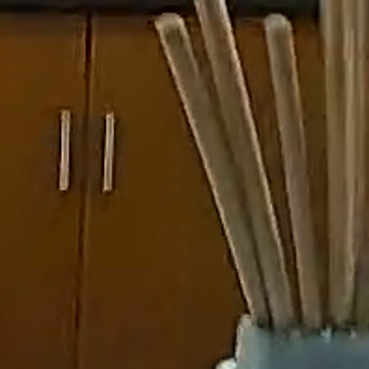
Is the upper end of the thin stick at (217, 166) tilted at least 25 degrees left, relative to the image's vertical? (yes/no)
No.
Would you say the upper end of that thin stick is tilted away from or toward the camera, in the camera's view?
Toward the camera.
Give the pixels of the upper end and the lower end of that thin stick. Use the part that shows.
(170, 12) and (261, 321)
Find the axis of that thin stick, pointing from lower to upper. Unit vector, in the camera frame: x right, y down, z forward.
x=-0.26, y=-0.81, z=-0.53
